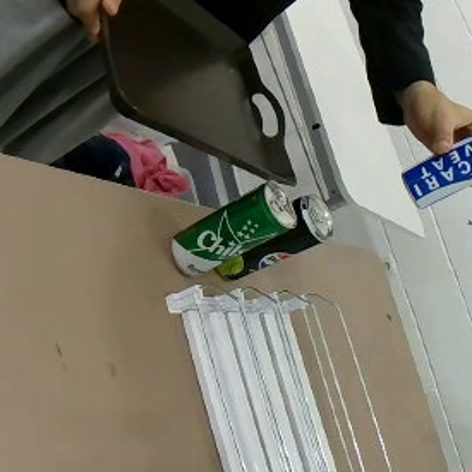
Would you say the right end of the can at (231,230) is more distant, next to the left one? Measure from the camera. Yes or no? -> no
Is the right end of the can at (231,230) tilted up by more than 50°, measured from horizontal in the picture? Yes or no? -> no
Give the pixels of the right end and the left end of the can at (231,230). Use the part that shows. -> (288,200) and (175,261)
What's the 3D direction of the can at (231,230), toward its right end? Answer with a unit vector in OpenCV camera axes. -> (0.78, -0.41, -0.48)
